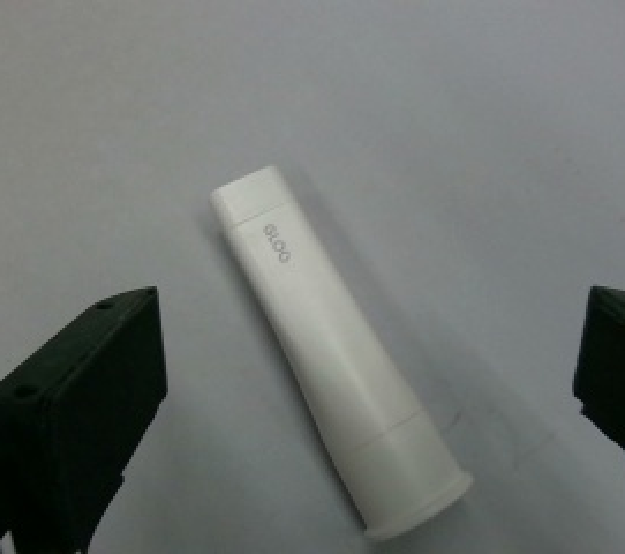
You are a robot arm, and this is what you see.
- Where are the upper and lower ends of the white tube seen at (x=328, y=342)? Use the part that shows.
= (x=241, y=176) and (x=422, y=523)
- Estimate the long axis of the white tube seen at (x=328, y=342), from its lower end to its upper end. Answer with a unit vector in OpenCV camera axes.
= [-0.45, -0.85, 0.27]
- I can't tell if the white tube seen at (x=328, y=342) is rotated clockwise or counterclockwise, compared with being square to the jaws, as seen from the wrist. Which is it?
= CCW
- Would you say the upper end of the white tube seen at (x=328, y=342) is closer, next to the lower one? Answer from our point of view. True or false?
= false
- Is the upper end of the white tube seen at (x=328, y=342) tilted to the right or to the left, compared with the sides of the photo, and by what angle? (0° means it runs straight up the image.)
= left by 27 degrees
